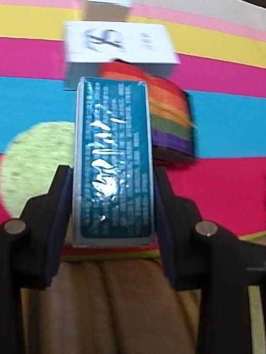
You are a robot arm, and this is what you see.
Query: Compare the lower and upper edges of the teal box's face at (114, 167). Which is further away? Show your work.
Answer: Normal (right, down, forward): [0.10, -0.17, -0.98]
Result: Upper
